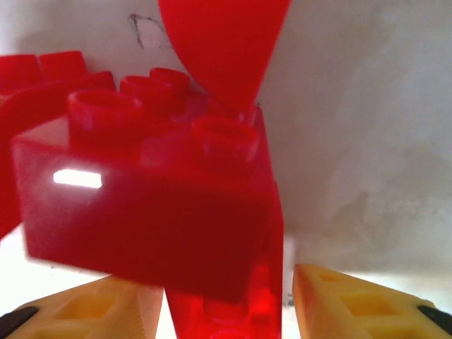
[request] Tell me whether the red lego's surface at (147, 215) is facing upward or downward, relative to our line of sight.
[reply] Down
